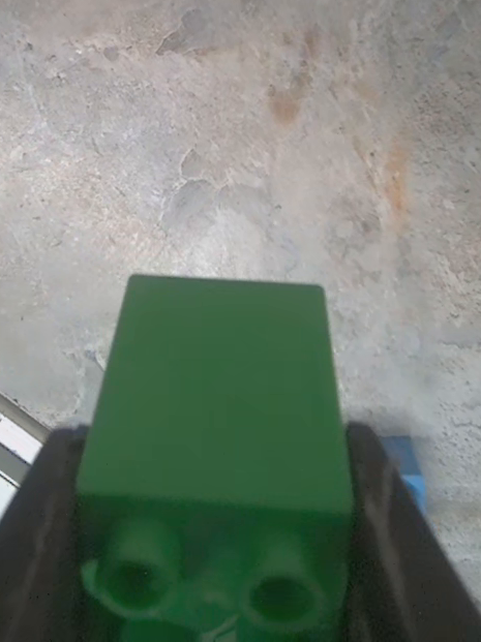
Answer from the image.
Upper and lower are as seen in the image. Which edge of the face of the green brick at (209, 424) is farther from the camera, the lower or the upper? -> the upper edge
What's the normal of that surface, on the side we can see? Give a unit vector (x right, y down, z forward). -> [0.02, -0.79, -0.61]
